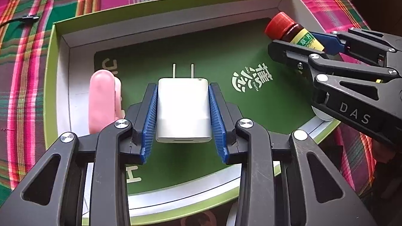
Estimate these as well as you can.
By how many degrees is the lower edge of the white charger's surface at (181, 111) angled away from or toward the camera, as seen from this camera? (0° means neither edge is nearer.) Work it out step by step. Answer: Normal (right, down, forward): [0.18, -0.25, -0.95]
Result: 15° toward the camera.
